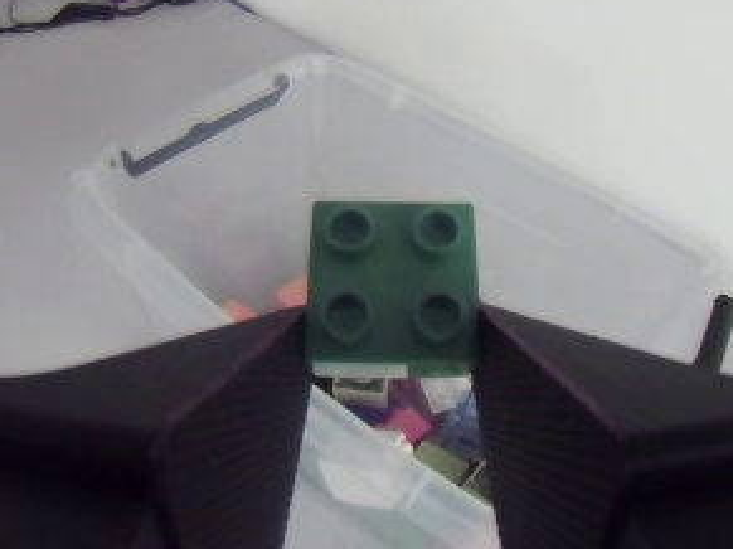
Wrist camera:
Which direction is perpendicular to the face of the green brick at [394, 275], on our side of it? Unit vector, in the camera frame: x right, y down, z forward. [-0.03, -0.24, -0.97]
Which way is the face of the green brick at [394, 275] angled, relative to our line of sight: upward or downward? up
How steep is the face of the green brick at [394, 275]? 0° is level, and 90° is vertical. 28 deg
